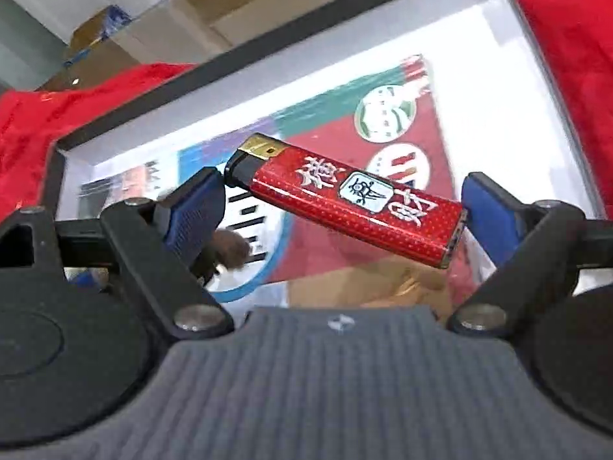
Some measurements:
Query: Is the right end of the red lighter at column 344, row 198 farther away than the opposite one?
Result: No
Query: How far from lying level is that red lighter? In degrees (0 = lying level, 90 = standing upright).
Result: 20°
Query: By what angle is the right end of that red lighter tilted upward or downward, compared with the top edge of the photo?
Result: Downward by 22°
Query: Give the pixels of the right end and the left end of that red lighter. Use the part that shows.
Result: column 457, row 240 and column 232, row 151
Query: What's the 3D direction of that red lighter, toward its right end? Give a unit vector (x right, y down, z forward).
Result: [0.87, 0.39, -0.32]
